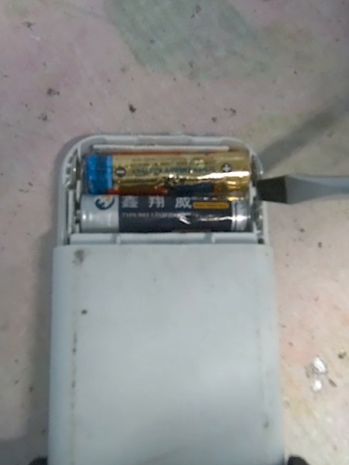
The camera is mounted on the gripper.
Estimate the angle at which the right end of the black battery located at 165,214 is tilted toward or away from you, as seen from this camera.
4° away
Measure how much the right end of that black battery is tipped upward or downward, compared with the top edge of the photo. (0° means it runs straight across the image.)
0°
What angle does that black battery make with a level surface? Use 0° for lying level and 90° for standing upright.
2°
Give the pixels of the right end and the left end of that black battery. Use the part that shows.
250,215 and 79,214
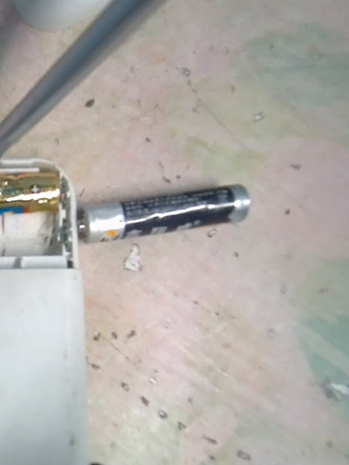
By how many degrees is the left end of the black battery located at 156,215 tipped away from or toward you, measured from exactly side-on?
26° toward
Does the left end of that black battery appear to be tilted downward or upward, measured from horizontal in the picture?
Down
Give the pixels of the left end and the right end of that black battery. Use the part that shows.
79,227 and 250,200
